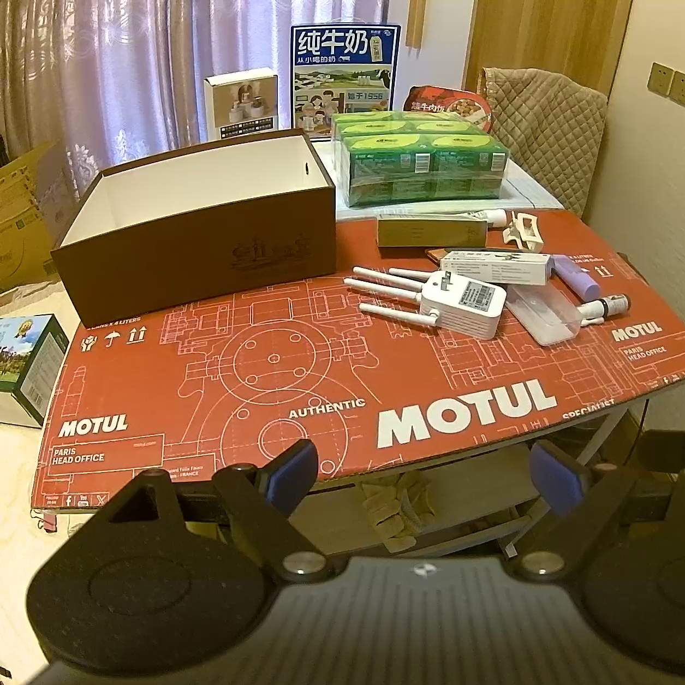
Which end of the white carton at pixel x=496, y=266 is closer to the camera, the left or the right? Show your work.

Ends: right x=552, y=272; left x=440, y=262
Axis, left to right (right, down, forward): [0.79, 0.15, -0.59]
Result: right

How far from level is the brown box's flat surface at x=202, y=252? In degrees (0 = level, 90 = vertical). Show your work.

Normal (right, down, forward): [0.25, 0.69, -0.67]
Up: [-0.04, -0.69, -0.72]
Result: 90 degrees

